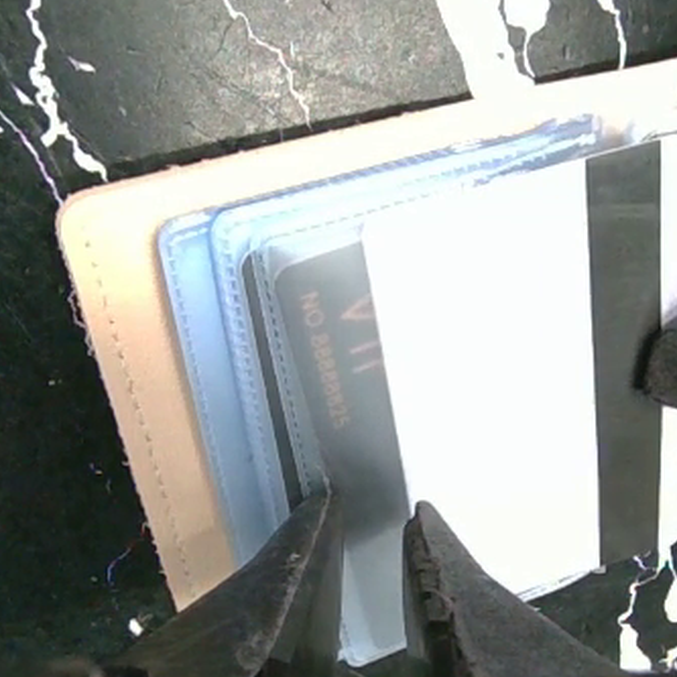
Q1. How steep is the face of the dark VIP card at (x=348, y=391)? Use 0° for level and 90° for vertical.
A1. 2°

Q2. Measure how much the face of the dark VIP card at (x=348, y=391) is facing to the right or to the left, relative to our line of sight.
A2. to the right by 21°

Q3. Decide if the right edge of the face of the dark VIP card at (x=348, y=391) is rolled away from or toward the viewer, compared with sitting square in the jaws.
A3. away from the viewer

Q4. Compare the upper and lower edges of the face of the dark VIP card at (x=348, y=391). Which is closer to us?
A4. the upper edge

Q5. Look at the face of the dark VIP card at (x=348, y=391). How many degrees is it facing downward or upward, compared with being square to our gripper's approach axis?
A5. upward by 21°

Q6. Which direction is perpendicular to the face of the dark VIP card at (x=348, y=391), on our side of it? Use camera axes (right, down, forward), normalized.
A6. [0.31, 0.40, -0.86]

